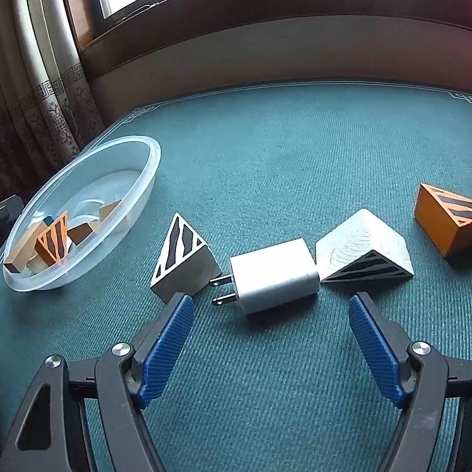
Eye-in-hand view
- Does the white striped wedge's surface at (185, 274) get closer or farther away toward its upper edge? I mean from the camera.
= closer
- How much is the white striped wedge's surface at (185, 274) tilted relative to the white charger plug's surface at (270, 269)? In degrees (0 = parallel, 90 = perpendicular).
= 86°
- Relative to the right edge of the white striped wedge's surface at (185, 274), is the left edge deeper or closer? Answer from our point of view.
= closer
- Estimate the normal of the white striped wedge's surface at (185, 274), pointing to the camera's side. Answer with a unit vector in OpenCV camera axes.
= [0.58, 0.47, -0.67]
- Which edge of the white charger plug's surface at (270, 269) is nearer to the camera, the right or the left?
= the right edge
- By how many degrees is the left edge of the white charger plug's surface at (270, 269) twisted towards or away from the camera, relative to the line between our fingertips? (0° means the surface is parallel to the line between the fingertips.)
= away from the camera by 7°
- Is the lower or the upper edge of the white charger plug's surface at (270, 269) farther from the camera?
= the upper edge
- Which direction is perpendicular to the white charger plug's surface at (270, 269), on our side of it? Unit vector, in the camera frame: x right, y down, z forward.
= [-0.22, -0.64, -0.73]
